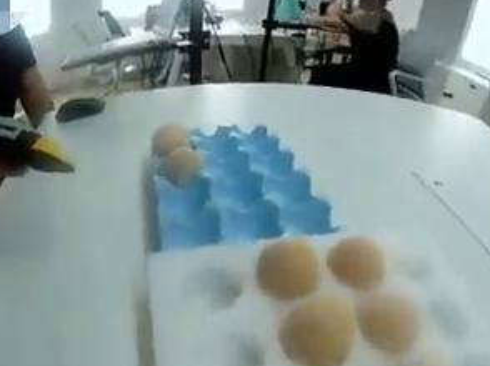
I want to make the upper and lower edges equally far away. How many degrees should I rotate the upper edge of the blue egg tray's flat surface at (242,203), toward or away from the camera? Turn it toward the camera by 54 deg
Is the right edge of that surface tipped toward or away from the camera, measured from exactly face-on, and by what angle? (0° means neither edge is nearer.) Away from the camera by 5 deg
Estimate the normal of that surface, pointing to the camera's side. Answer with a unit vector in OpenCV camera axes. [0.06, -0.84, -0.54]
